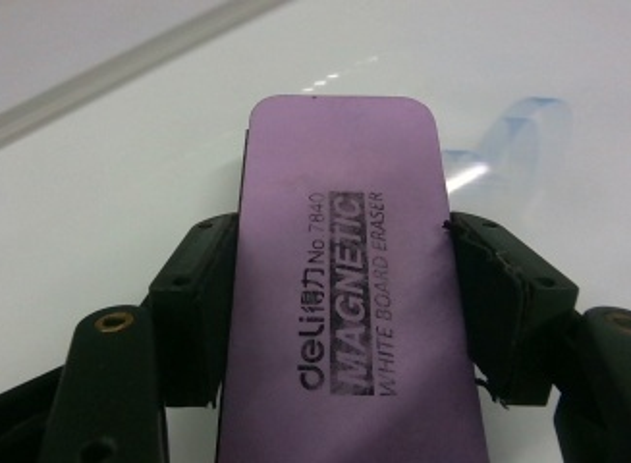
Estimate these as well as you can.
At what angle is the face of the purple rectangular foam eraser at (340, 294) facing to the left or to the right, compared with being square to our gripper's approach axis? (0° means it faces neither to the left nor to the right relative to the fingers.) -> 2 degrees right.
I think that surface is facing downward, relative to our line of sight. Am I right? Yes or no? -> No.
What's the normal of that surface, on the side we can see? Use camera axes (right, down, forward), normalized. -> (0.05, -0.43, -0.90)
